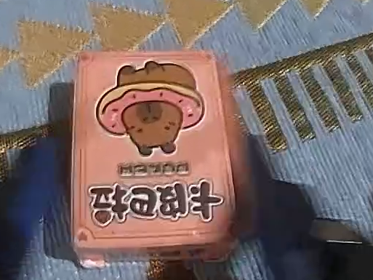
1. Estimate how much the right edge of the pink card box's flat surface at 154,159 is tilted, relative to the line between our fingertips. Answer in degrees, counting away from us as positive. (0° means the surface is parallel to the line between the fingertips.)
2
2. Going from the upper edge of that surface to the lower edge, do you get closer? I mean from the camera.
yes
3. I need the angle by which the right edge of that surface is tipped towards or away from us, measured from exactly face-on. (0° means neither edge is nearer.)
away from us by 4°
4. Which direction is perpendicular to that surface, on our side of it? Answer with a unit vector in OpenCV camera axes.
x=0.13, y=-0.35, z=-0.93
